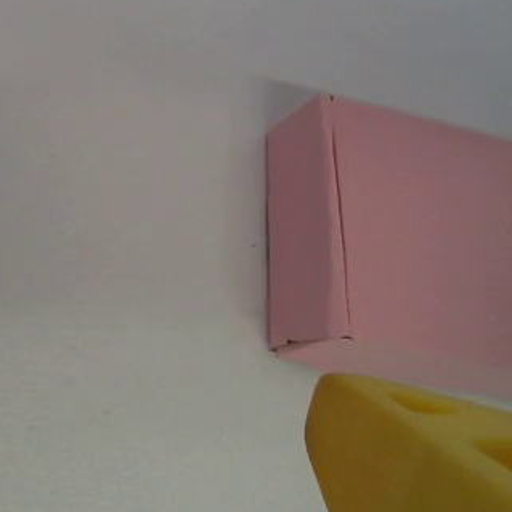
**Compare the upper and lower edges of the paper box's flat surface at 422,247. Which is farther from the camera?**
the upper edge

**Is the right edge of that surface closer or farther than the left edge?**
farther

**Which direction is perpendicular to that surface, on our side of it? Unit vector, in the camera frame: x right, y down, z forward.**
[0.52, -0.19, -0.83]

